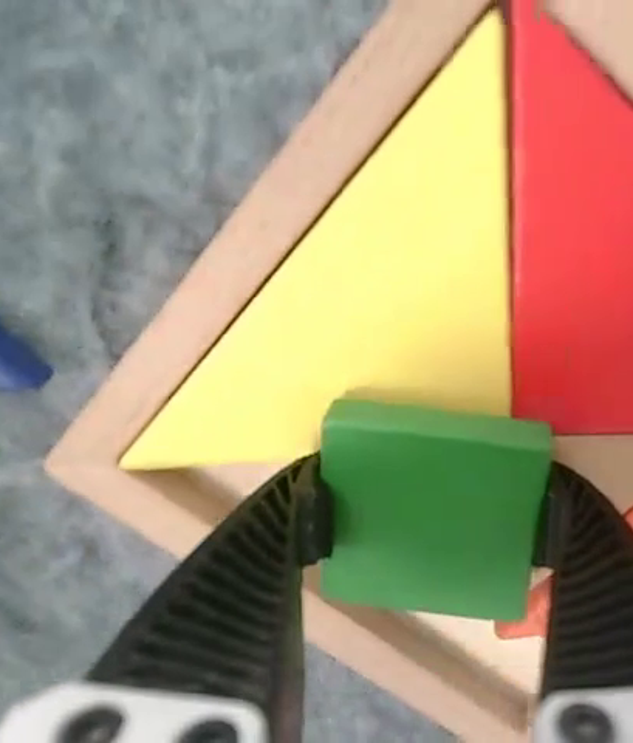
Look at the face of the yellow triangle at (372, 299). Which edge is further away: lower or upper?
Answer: Lower
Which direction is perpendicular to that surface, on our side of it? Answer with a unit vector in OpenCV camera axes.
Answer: x=-0.16, y=0.37, z=-0.91
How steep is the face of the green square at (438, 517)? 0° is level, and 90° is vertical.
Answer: 5 degrees
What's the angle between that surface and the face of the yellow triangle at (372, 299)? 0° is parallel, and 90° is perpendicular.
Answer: 6 degrees
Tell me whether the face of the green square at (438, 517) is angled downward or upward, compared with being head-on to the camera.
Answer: Down
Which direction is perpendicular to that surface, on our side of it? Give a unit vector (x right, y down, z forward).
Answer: x=-0.24, y=0.43, z=-0.87
